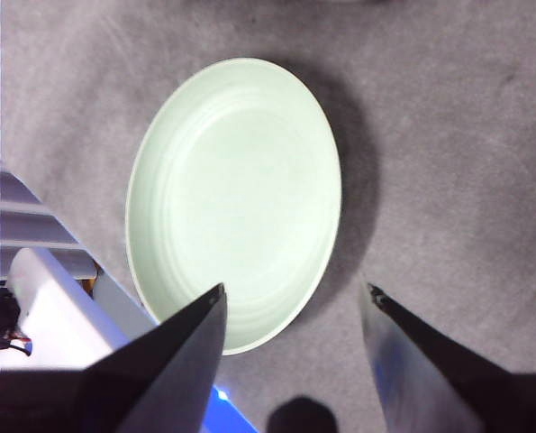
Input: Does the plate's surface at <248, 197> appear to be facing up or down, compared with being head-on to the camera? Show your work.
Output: Normal (right, down, forward): [-0.66, -0.08, -0.75]
Result: up
